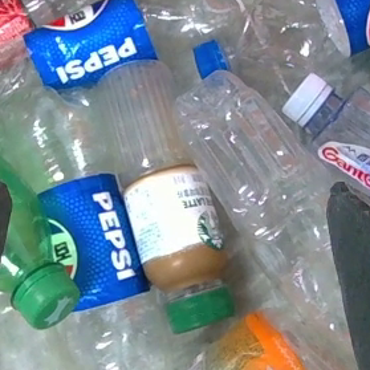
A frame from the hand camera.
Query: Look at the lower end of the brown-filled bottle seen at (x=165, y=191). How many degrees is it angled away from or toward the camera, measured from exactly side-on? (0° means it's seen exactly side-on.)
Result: 13 degrees toward.
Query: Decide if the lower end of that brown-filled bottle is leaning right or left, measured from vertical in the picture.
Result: Right.
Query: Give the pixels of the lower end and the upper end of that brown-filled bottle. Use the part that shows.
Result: (x=210, y=322) and (x=122, y=64)
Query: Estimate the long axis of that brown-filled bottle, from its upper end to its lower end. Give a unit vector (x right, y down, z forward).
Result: [0.33, 0.92, -0.21]
